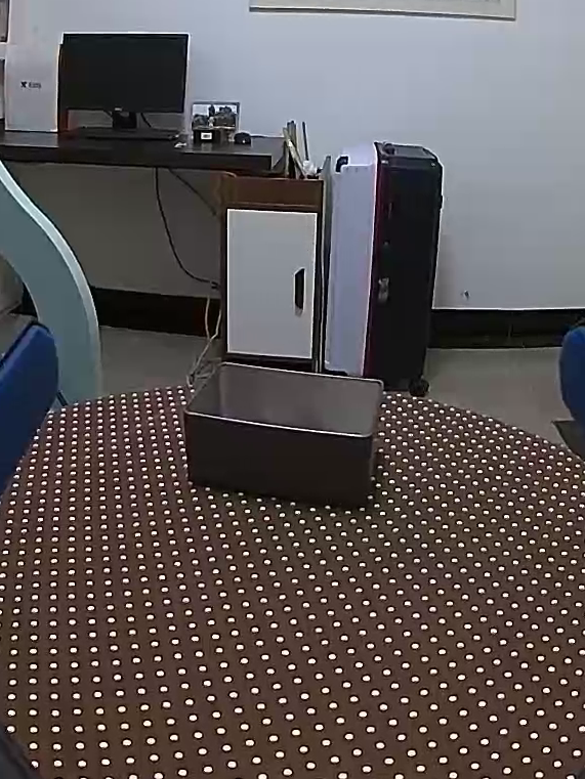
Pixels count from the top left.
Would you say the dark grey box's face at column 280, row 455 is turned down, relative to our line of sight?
Yes.

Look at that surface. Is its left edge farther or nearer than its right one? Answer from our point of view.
Farther.

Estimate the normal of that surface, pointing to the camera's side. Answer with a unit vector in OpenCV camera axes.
[-0.21, 0.46, -0.86]

